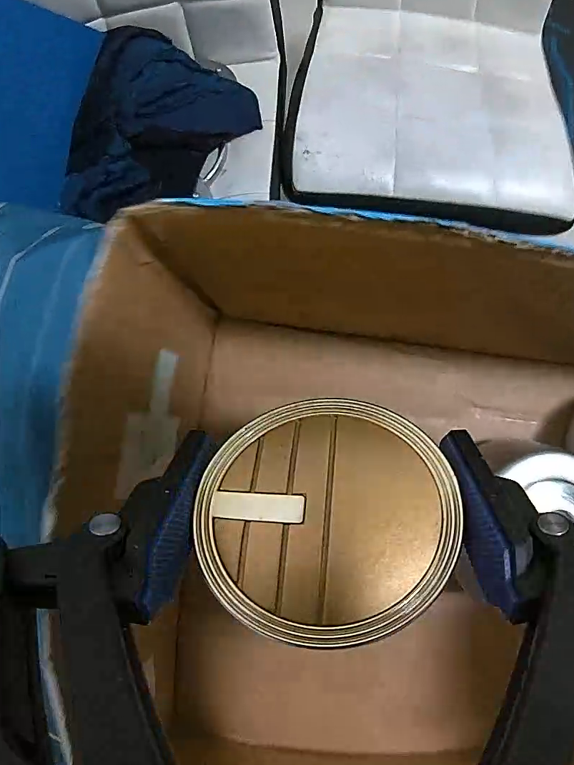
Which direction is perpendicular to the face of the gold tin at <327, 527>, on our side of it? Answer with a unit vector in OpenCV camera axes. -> [-0.12, -0.41, -0.90]
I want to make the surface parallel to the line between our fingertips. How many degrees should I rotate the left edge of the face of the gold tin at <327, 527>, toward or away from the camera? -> turn it 3 degrees toward the camera
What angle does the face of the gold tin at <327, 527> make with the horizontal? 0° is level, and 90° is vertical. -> 23 degrees
